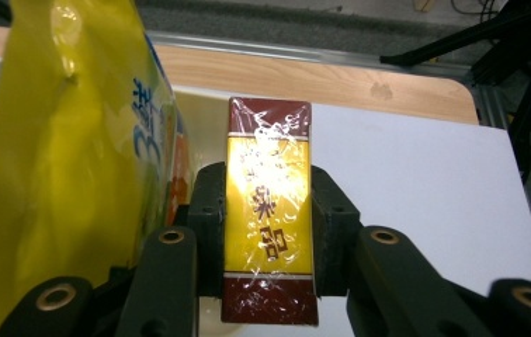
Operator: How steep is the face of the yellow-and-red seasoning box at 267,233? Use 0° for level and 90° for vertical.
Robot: 10°
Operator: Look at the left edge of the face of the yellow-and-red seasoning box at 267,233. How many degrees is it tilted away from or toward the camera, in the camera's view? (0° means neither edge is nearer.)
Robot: toward by 6°
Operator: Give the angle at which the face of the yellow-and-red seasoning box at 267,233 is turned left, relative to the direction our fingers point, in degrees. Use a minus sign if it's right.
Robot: 1
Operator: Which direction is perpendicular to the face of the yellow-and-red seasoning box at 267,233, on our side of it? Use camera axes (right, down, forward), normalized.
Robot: x=0.10, y=-0.24, z=-0.97
